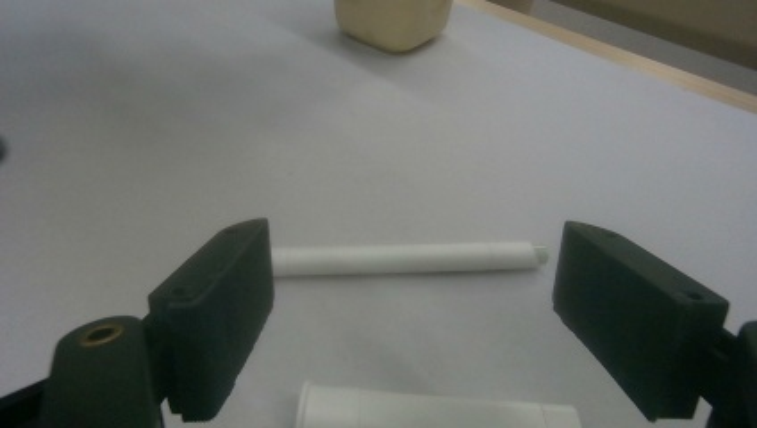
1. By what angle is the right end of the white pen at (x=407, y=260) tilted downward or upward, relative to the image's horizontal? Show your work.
Ends: right (x=549, y=257); left (x=272, y=262)
Result: 1 degree up
